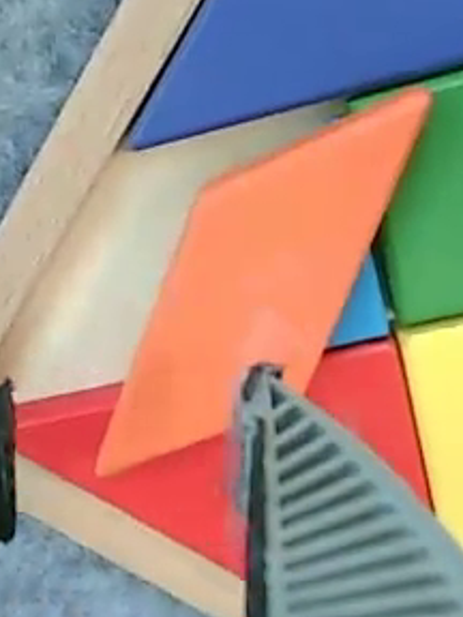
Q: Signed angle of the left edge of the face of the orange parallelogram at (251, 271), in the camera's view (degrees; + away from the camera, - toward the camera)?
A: -3
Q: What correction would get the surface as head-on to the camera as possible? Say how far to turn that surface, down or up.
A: turn it up by 18 deg
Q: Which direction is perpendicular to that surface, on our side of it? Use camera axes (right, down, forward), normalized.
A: (0.03, 0.35, -0.94)
